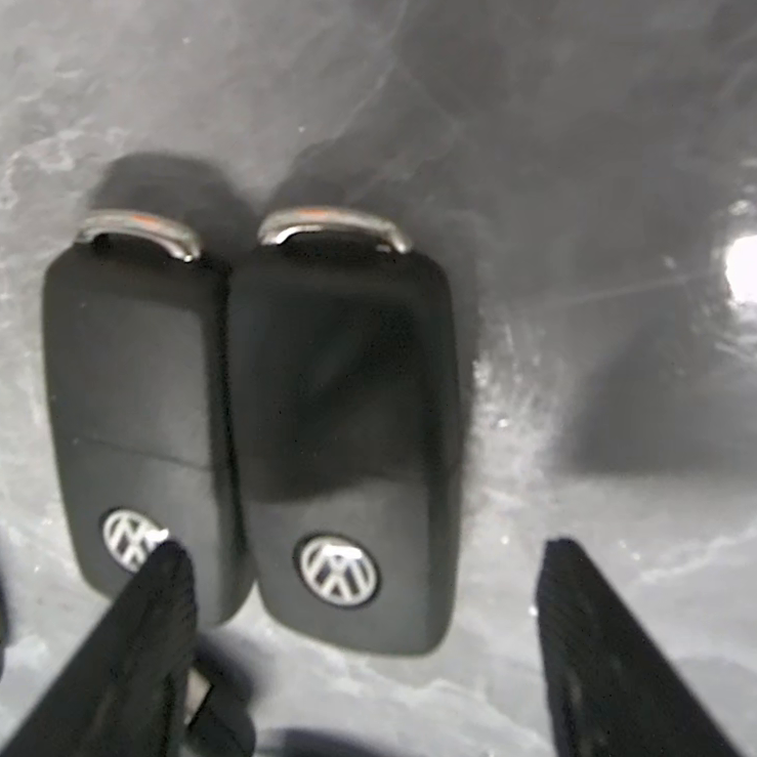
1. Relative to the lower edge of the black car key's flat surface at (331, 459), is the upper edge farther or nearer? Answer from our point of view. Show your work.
Normal (right, down, forward): [-0.20, 0.51, -0.84]
Result: nearer
